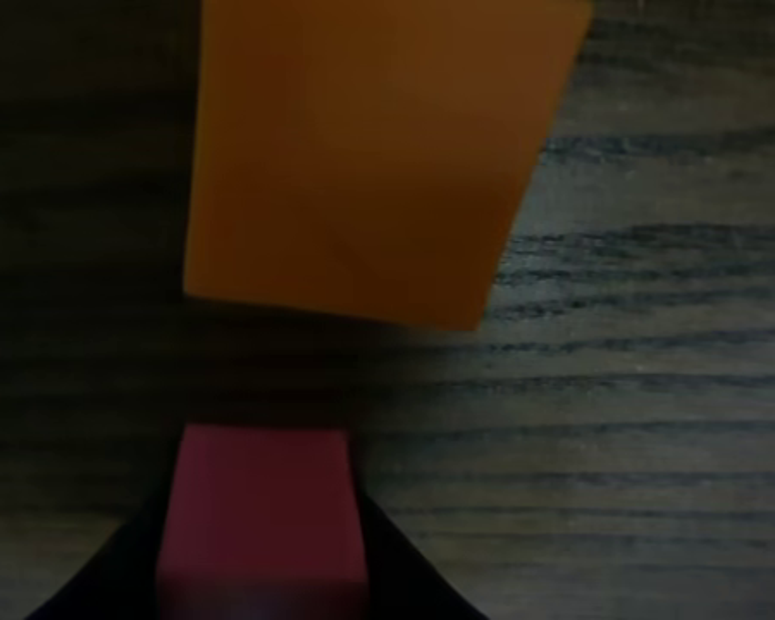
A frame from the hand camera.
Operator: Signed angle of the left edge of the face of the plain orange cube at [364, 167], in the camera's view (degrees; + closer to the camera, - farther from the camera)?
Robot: 7
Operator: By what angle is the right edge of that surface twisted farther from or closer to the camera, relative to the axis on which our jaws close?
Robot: 1 degree farther from the camera
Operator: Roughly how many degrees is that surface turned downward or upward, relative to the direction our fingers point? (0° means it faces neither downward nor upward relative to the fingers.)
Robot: 2 degrees downward
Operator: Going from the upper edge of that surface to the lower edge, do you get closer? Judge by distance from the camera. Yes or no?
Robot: no
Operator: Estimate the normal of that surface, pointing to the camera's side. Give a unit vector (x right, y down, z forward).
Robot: [0.14, 0.48, -0.86]
